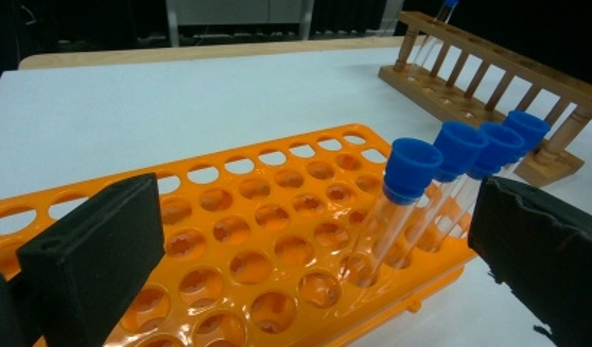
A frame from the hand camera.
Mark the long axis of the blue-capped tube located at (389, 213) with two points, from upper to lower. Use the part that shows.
(425, 142) and (353, 283)
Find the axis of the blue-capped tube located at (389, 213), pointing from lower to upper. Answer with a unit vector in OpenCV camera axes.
x=0.09, y=-0.69, z=-0.71
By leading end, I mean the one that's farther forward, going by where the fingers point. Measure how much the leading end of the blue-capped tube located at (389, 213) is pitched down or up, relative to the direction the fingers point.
62 deg down
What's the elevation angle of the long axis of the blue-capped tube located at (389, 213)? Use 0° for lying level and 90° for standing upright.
85 deg
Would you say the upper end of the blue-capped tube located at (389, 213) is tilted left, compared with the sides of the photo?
nope
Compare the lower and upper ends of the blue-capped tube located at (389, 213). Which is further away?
lower
